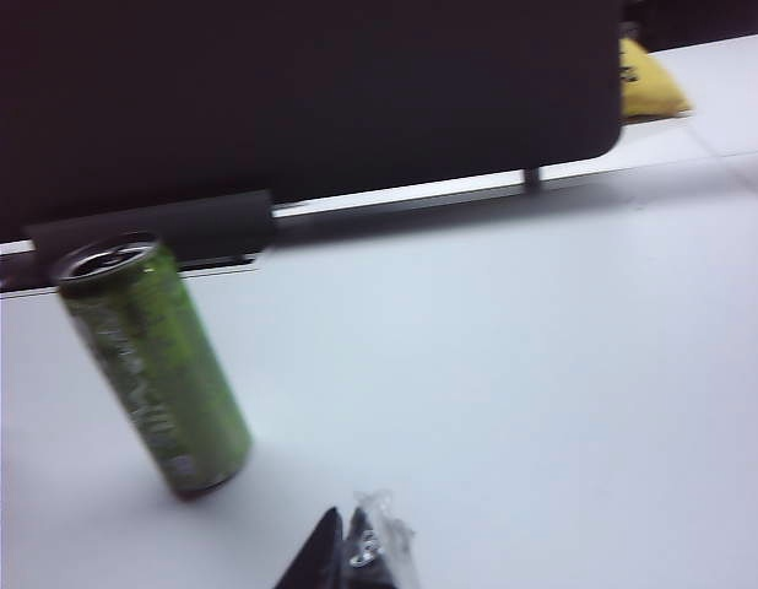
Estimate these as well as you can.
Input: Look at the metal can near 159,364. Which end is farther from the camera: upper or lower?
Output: lower
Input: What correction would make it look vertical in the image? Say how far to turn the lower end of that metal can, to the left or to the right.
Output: turn it left by 26°
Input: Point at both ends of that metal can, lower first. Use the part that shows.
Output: 218,483 and 99,241
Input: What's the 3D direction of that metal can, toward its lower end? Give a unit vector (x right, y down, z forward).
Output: x=0.21, y=0.86, z=0.46
